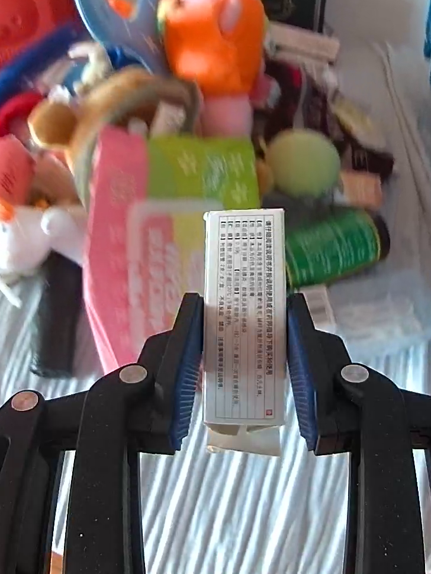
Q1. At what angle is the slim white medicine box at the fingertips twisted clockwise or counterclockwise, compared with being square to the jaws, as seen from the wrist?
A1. 0°

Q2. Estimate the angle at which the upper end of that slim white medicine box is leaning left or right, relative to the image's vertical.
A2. 0°

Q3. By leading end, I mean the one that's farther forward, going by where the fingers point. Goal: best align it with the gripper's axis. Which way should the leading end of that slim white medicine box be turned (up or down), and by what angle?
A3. turn it down by 50°

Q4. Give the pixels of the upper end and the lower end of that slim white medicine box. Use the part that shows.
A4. (x=244, y=208) and (x=244, y=456)

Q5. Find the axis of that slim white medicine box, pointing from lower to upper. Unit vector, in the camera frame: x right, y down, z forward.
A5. (0.03, -0.98, 0.22)

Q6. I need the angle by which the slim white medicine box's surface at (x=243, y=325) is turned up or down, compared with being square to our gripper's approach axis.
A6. up by 41°

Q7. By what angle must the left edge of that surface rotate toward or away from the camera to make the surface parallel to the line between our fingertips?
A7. turn it toward the camera by 6°

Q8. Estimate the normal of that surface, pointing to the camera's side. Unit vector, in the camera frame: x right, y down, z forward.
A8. (-0.17, -0.23, -0.96)

